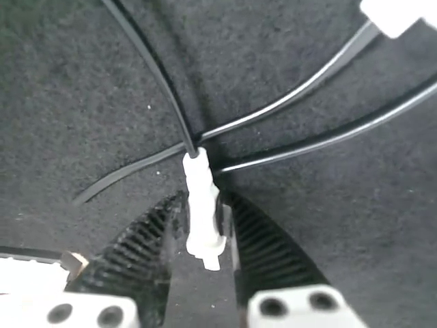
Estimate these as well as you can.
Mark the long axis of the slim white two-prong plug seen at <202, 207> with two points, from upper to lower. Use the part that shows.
<195, 147> and <210, 271>
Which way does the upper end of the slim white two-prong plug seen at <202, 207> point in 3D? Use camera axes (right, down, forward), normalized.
x=-0.08, y=-0.91, z=-0.40
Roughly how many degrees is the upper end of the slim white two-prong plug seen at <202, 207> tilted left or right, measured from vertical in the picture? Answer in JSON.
{"direction": "left", "degrees": 7}
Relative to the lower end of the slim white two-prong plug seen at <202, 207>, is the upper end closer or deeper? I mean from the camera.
closer
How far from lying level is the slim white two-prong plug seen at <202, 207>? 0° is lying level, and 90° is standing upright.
12°
